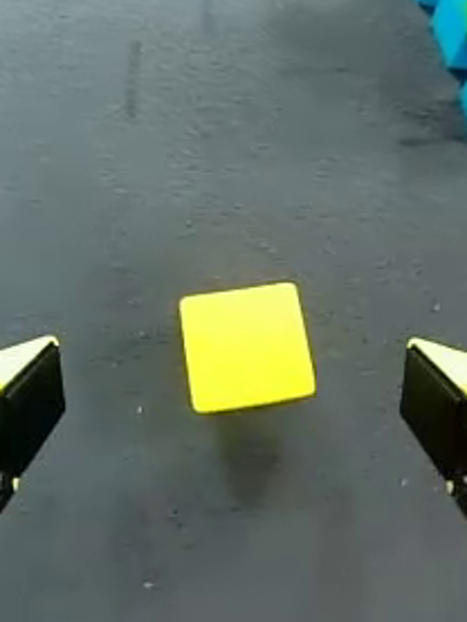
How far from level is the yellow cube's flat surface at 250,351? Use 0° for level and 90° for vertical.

0 degrees

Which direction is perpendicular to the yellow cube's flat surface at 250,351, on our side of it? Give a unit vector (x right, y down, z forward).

x=-0.02, y=-0.19, z=-0.98

